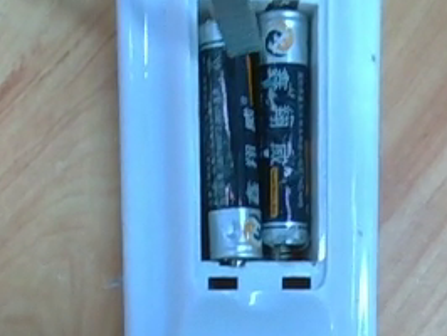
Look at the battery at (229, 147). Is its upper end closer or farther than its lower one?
farther
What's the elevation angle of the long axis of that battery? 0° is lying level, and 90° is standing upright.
1 degree
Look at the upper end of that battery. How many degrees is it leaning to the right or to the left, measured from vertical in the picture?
2 degrees left
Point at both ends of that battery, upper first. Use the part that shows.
(224, 20) and (233, 264)
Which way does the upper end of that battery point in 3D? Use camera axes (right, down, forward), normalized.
[-0.03, -0.98, 0.18]
